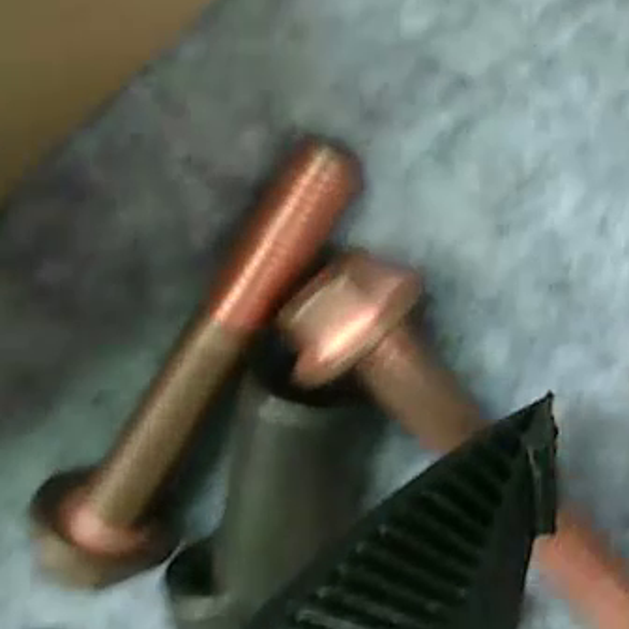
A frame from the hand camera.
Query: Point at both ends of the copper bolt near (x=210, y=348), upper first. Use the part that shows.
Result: (x=338, y=147) and (x=63, y=582)
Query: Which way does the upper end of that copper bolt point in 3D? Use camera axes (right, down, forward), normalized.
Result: (0.48, -0.76, -0.43)
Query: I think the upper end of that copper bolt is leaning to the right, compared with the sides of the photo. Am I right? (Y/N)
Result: Y
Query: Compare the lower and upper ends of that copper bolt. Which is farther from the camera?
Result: lower
